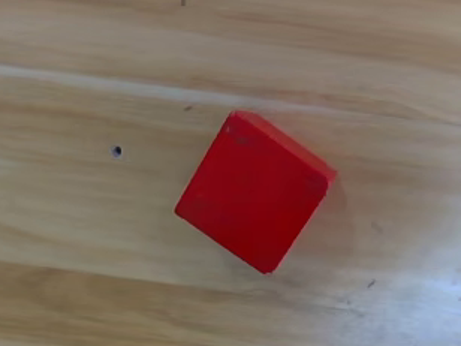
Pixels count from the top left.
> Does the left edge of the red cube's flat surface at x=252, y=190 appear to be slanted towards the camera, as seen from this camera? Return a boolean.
False
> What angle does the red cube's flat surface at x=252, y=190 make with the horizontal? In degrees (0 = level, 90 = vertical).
1 degree
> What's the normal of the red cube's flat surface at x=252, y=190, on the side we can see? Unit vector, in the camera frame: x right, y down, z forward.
x=-0.21, y=0.06, z=-0.97
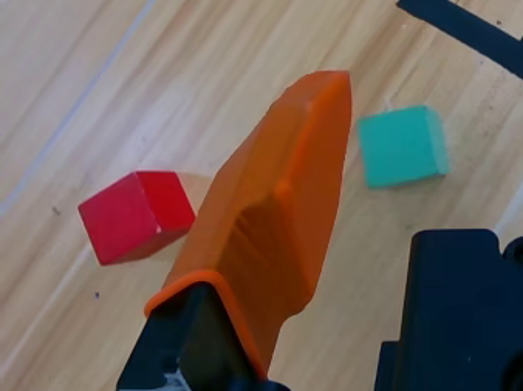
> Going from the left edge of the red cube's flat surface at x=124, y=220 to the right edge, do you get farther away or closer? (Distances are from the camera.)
Closer
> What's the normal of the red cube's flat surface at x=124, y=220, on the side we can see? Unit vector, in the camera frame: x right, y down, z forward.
x=-0.46, y=0.00, z=-0.89
